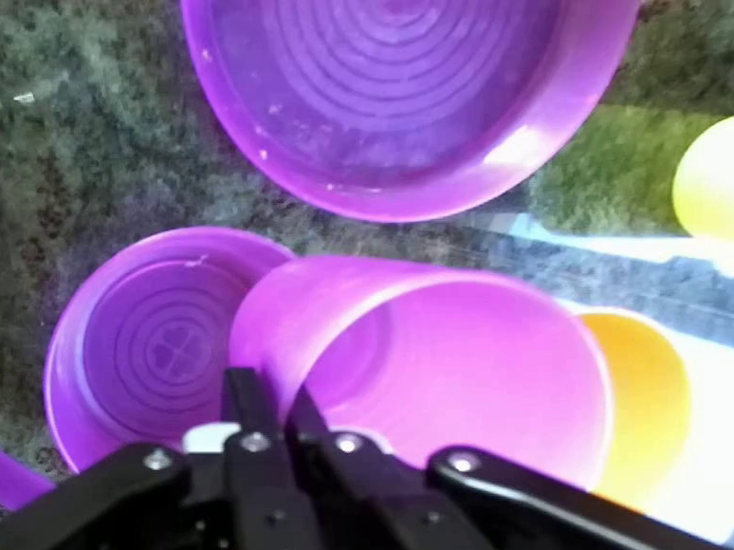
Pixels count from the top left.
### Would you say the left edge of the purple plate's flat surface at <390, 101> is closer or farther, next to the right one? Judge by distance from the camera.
closer

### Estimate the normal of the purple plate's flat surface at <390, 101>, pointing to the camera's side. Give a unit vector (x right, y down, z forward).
x=0.44, y=0.20, z=-0.87

